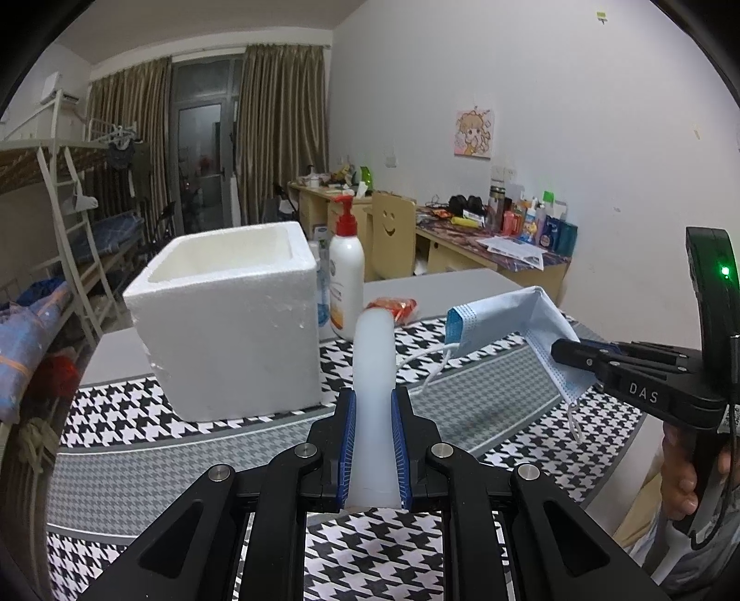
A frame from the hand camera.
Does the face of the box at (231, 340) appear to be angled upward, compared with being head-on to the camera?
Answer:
No.
